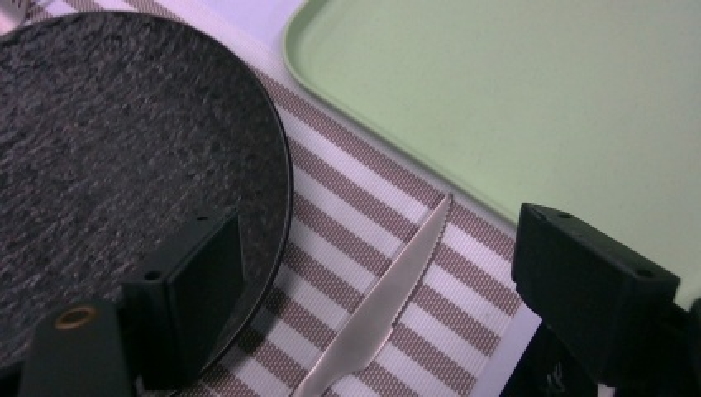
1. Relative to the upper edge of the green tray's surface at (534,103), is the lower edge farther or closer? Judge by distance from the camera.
closer
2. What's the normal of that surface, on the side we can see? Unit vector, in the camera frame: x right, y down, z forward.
x=-0.03, y=-0.23, z=-0.97
